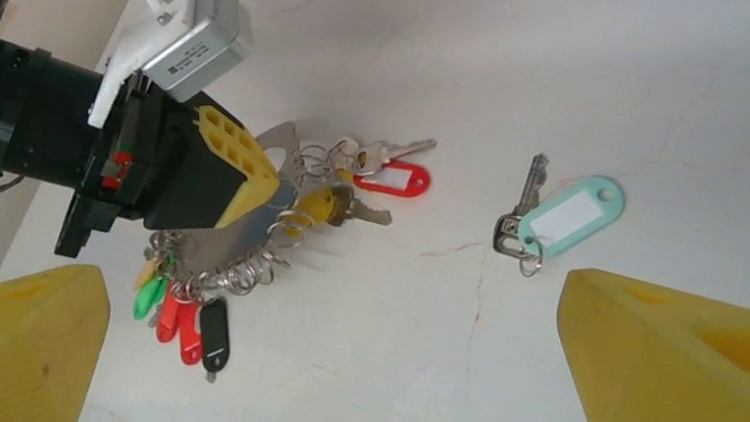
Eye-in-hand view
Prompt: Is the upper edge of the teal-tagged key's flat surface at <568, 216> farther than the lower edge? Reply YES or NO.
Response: YES

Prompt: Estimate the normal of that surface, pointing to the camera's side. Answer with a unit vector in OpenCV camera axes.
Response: (-0.52, -0.29, -0.80)

